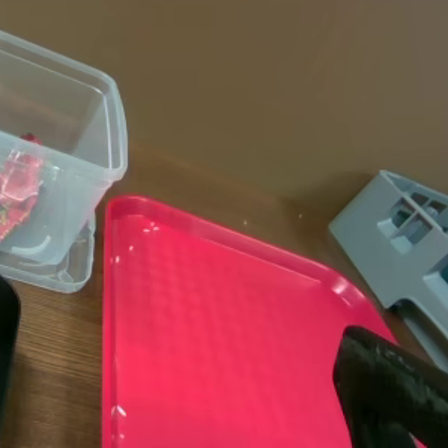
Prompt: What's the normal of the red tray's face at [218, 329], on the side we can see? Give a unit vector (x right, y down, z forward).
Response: [0.50, -0.75, -0.44]

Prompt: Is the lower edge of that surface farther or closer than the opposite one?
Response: closer

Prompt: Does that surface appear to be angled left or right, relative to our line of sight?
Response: right

